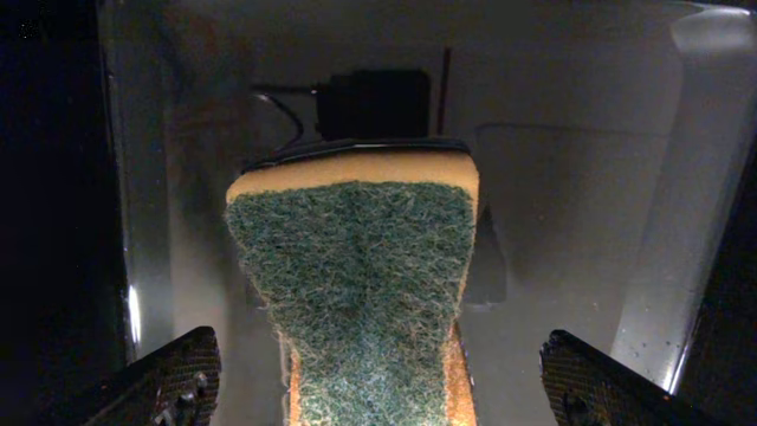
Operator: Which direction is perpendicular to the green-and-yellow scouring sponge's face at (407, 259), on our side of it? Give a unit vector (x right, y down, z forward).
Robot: (-0.07, 0.33, -0.94)
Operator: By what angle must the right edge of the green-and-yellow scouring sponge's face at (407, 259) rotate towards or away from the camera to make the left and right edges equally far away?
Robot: 0°
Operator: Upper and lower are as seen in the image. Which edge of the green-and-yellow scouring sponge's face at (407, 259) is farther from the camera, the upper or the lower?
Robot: the lower edge
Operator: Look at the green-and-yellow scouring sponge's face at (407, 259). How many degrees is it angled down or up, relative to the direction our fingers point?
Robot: 7° up
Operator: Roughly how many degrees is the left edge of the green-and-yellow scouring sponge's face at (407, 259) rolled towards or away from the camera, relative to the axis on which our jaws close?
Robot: 4° away from the camera
